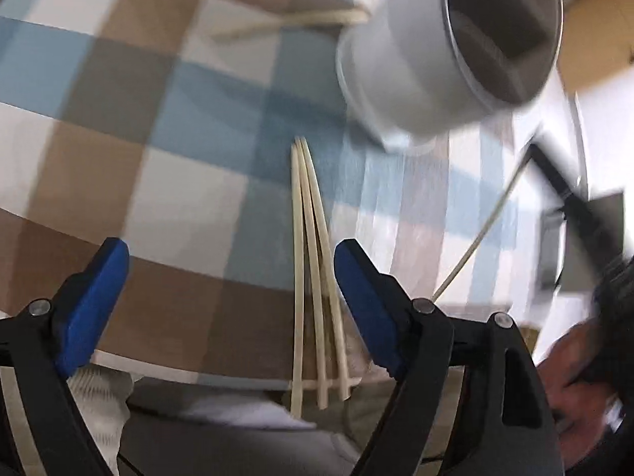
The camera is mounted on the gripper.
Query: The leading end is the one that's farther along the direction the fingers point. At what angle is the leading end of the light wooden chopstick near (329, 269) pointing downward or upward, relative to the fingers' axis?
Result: 65° upward.
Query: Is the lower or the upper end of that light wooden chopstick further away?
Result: The lower end.
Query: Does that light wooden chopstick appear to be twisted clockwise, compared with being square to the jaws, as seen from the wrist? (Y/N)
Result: N
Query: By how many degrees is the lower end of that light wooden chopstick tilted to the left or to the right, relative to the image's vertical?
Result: 9° to the right.
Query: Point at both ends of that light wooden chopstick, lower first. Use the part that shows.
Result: (344, 400) and (302, 137)
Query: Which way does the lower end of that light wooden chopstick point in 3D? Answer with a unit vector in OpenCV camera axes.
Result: x=0.19, y=0.97, z=0.12
